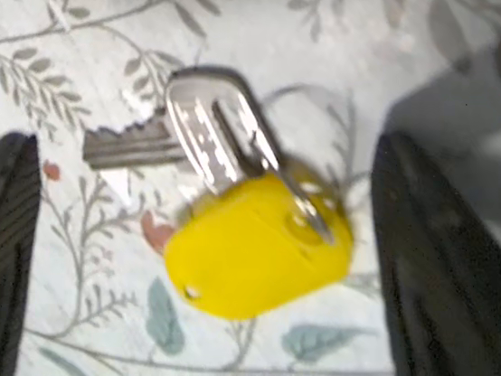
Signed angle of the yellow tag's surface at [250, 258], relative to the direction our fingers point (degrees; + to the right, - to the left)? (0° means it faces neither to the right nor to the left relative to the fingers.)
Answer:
-28
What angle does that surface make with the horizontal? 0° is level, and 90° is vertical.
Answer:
2 degrees
